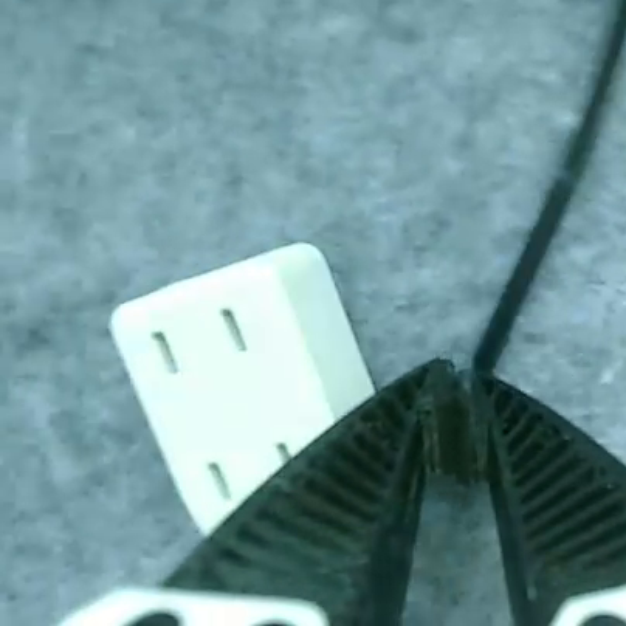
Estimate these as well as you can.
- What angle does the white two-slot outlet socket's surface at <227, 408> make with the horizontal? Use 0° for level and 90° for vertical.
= 8 deg
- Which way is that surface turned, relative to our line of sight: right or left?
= left
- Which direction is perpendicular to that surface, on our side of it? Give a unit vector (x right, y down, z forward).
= [-0.33, -0.03, -0.94]
